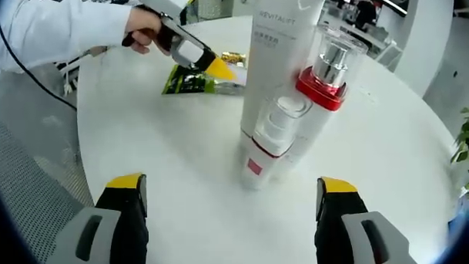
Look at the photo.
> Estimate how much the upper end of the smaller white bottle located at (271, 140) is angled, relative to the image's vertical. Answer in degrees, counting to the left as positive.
-25
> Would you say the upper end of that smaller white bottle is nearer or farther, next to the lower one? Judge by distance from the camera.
Nearer
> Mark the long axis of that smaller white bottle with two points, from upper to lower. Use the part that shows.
(292, 92) and (247, 187)
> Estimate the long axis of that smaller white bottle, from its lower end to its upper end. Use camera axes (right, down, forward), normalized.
(0.16, -0.69, -0.71)
